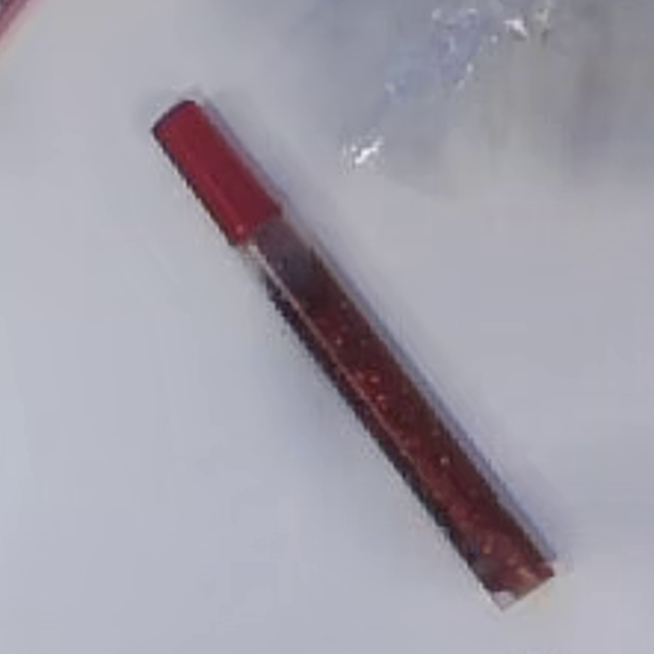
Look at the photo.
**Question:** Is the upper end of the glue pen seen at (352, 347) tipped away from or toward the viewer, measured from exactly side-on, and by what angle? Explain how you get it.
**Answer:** Ends: upper (172, 109); lower (536, 589)
Axis, lower to upper (right, down, forward): x=-0.60, y=-0.80, z=0.06
Result: 2° away from the viewer

